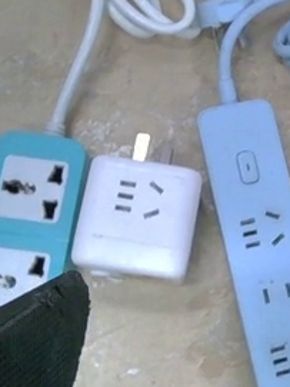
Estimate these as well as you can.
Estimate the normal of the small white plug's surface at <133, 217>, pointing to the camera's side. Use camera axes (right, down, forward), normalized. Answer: x=-0.06, y=-0.20, z=-0.98
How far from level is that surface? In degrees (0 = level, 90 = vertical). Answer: 1°.
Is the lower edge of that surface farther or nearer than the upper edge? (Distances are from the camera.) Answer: Nearer.
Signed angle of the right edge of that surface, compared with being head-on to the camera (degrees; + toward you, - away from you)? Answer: 5
